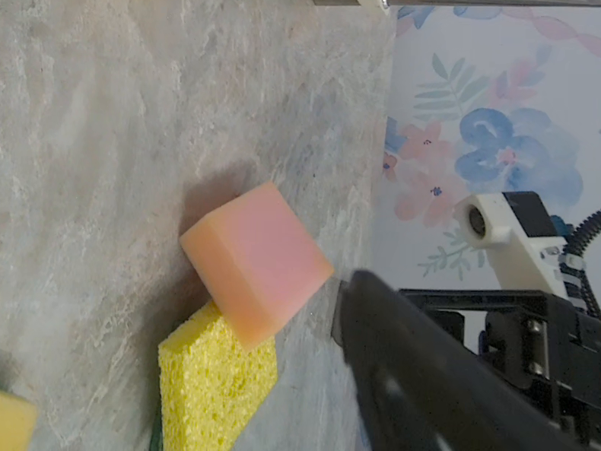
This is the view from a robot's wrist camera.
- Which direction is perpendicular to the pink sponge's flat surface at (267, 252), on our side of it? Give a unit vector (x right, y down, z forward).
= (0.72, -0.50, -0.48)
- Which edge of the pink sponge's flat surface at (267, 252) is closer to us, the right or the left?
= left
